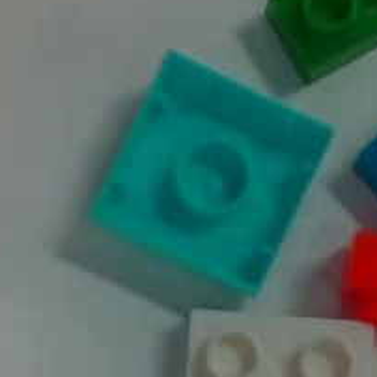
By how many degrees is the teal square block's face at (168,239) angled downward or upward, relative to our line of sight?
10 deg upward
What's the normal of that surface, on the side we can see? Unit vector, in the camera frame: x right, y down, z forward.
x=-0.03, y=-0.23, z=-0.97
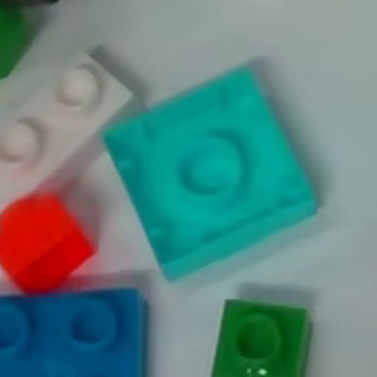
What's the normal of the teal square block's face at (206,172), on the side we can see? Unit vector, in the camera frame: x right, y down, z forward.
x=-0.19, y=-0.28, z=-0.94
